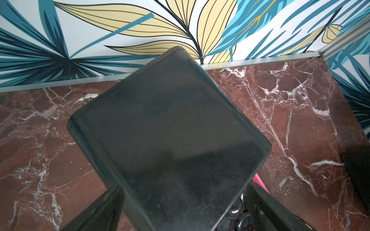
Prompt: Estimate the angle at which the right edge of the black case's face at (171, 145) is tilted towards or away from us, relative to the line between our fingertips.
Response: away by 7°

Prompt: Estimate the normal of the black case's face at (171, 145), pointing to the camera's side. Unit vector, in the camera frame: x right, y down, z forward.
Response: (0.13, -0.29, -0.95)

